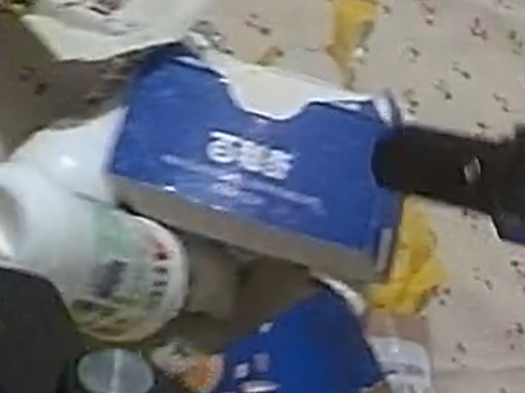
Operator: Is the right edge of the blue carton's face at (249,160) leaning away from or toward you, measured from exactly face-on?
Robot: Away.
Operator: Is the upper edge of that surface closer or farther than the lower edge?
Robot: Farther.
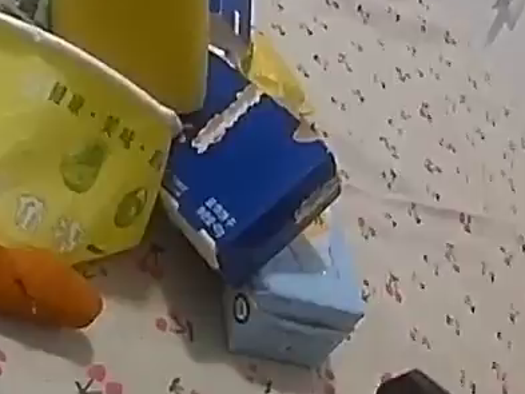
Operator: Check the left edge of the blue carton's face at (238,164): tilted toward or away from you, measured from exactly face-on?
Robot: Away.
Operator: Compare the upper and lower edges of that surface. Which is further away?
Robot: Upper.
